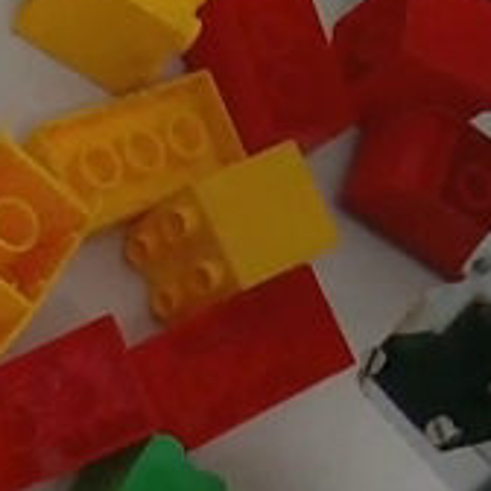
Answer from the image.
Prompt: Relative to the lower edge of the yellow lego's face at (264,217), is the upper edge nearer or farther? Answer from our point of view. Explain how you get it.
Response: Normal (right, down, forward): [0.61, -0.35, -0.71]
Result: farther

